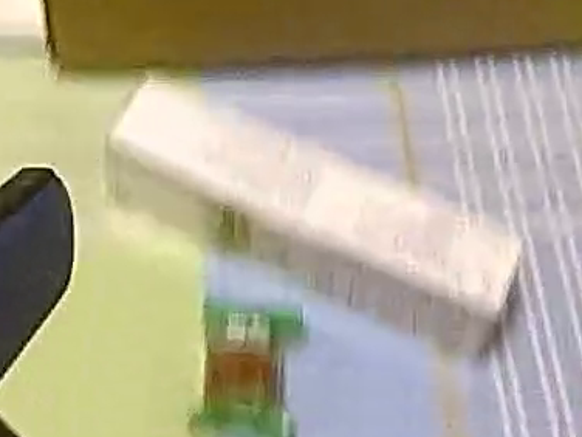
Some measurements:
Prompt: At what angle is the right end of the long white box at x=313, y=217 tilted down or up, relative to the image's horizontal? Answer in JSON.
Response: {"direction": "down", "degrees": 24}

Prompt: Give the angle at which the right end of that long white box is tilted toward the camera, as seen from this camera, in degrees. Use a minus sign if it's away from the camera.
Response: 7

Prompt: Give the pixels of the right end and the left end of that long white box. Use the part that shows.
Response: x=514, y=304 and x=114, y=123

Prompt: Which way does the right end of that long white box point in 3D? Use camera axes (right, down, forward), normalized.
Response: [0.90, 0.41, -0.13]

